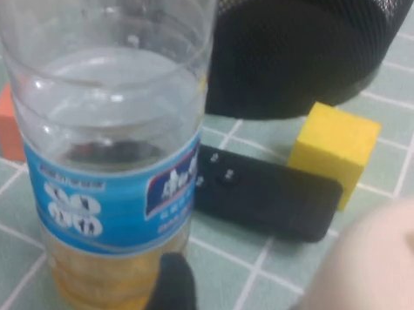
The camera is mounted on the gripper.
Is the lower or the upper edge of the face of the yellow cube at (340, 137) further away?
Upper.
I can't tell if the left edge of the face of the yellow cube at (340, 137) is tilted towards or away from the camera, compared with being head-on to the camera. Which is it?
Towards.
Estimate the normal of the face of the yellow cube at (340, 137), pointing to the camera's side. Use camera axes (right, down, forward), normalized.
x=0.10, y=-0.70, z=-0.71
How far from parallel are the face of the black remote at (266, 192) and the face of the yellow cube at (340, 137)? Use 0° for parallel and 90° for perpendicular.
8°.
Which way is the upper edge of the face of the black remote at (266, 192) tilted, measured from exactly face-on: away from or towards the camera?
Away.
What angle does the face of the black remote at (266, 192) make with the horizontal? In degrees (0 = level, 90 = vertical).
6°.
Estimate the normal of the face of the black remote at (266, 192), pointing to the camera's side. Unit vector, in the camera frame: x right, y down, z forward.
x=-0.04, y=-0.71, z=-0.71
